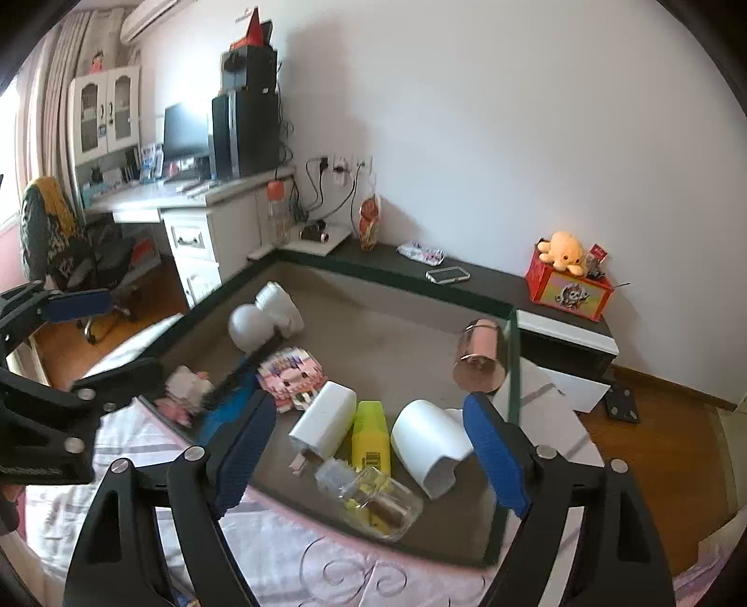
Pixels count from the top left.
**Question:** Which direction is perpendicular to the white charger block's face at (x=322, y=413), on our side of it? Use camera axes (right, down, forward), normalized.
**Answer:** [0.03, -0.80, -0.60]

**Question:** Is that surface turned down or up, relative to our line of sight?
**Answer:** up

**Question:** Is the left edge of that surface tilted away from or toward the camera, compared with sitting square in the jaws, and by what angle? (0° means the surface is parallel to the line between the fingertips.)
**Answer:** toward by 1°

